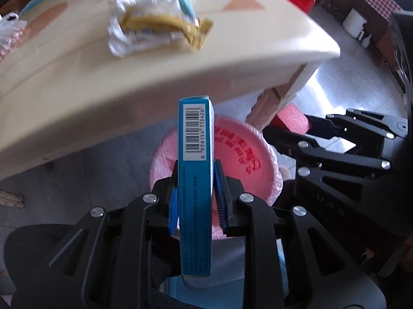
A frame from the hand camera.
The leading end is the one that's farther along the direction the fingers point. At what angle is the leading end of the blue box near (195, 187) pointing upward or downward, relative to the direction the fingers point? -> Up by 62 degrees.
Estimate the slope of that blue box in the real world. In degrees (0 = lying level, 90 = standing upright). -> 12 degrees.
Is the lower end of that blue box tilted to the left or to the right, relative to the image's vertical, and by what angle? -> Right by 1 degree.
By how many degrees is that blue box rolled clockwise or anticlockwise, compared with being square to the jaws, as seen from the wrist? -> Anticlockwise by 1 degree.
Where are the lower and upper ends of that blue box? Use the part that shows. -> (196, 276) and (194, 96)
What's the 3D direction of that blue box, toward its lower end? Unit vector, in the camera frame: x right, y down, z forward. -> (0.02, 1.00, -0.04)
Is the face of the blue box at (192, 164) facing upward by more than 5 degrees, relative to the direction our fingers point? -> Yes.
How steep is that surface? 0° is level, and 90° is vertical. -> 12 degrees.
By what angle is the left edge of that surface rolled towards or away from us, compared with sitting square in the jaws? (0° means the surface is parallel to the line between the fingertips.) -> Away by 1 degree.
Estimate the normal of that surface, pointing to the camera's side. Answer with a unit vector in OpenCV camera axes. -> (0.03, -0.05, -1.00)
